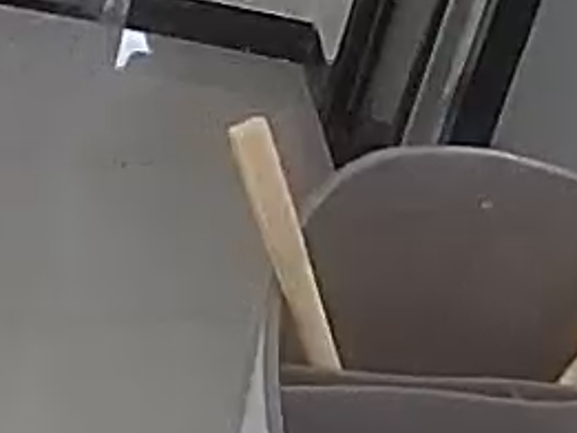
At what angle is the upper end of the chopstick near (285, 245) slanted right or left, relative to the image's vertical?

Left by 18°

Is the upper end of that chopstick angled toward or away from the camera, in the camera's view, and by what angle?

Toward by 26°

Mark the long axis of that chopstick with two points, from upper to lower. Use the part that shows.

(244, 118) and (326, 373)

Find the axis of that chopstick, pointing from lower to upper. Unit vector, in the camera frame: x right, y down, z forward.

x=-0.27, y=-0.87, z=-0.42

